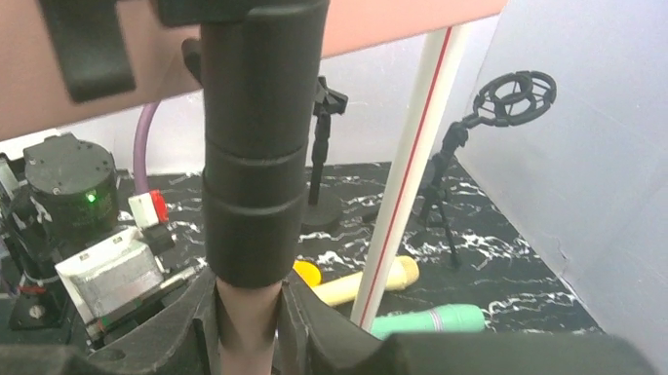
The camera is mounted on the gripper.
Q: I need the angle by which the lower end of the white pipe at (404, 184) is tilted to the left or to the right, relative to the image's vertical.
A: to the left by 17 deg
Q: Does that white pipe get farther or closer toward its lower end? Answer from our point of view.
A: farther
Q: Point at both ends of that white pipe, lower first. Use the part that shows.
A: (359, 327) and (453, 22)
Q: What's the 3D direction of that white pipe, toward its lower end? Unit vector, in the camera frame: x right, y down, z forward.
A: [-0.13, 0.79, 0.60]
